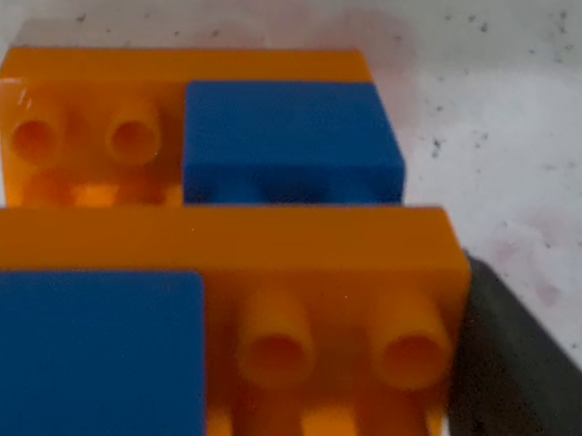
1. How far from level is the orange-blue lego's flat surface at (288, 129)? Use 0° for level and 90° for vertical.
86 degrees
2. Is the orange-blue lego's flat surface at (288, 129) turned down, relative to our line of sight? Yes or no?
no
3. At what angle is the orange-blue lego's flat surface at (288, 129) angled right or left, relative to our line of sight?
right by 7 degrees
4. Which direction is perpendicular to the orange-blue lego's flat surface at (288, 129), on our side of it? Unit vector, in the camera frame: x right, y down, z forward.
[0.08, -0.70, -0.71]
